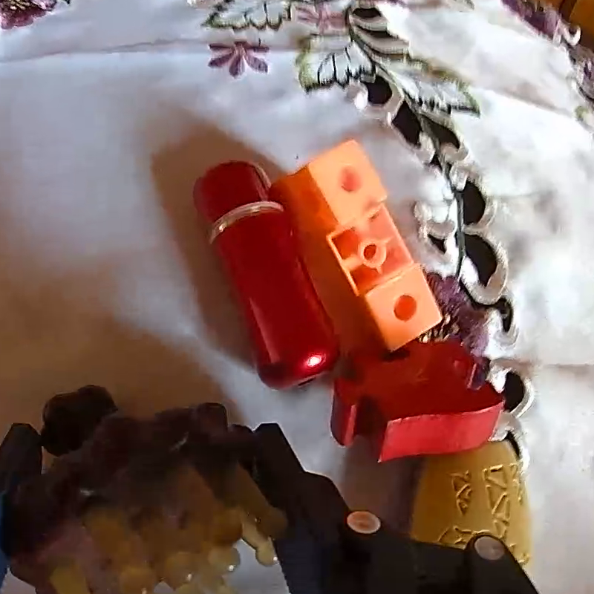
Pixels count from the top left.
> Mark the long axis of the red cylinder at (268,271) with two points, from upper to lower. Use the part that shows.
(222,163) and (307,381)
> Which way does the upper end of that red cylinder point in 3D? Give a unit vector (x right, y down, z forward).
(-0.35, -0.90, 0.25)
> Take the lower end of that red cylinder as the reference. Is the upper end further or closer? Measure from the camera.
Further.
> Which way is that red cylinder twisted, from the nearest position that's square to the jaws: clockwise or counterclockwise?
CCW.
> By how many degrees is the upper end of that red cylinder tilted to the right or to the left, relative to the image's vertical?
Left by 21°.
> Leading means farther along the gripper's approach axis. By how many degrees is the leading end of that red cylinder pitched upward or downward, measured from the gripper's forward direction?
Up by 55°.
